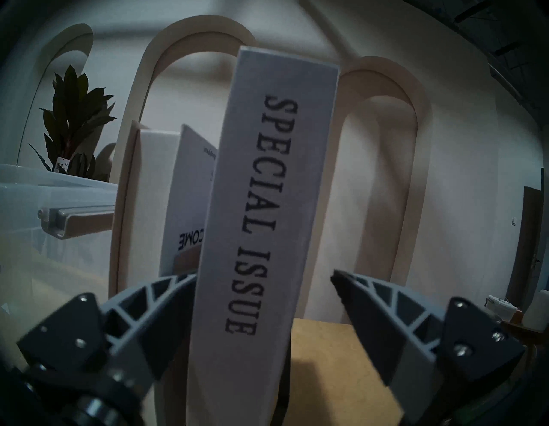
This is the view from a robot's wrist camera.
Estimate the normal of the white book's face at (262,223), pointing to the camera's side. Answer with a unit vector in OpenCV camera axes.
x=0.04, y=0.07, z=-1.00
